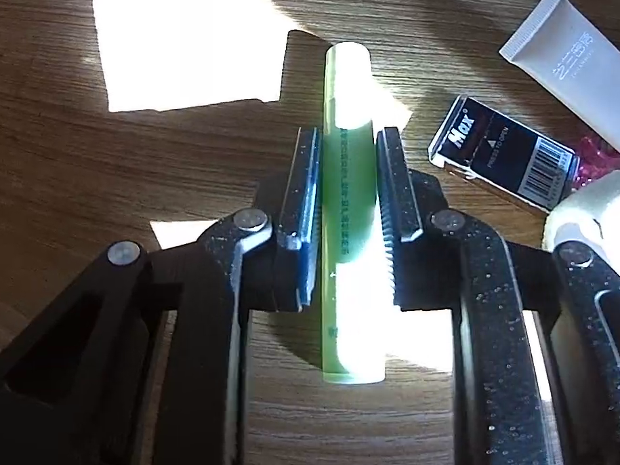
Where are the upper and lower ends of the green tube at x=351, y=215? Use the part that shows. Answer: x=346, y=43 and x=355, y=383
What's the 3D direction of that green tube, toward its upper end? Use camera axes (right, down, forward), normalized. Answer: x=0.02, y=-0.98, z=0.20
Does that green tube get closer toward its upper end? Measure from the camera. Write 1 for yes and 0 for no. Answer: 0
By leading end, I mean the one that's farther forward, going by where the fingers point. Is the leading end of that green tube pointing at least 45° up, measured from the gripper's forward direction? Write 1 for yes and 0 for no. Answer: 0
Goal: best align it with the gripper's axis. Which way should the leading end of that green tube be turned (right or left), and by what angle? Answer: Turn it right by 1°
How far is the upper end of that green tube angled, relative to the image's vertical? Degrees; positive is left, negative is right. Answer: 2
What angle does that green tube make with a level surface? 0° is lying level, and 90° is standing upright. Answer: 2°
